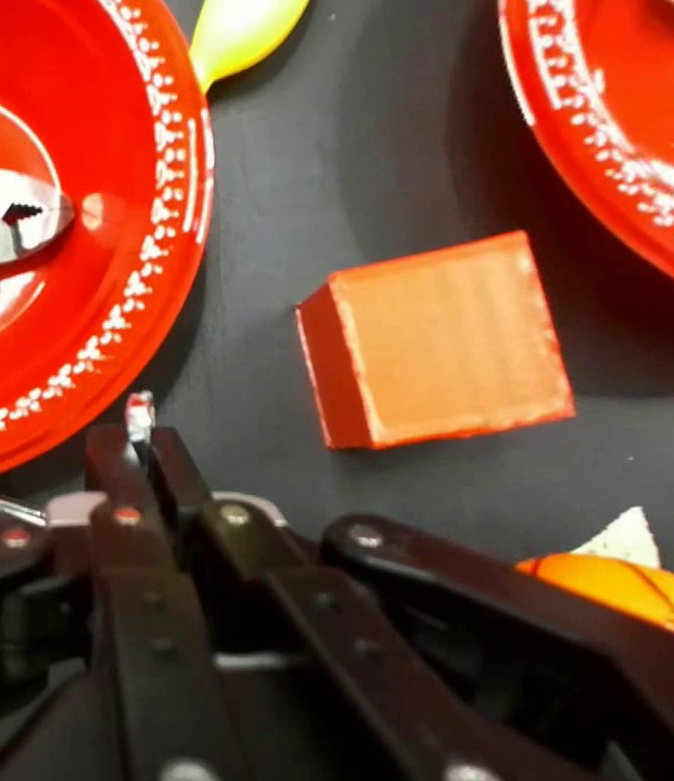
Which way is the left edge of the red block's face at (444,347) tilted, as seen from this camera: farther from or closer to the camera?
Closer to the camera
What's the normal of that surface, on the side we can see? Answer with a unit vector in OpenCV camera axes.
x=0.23, y=-0.08, z=-0.97
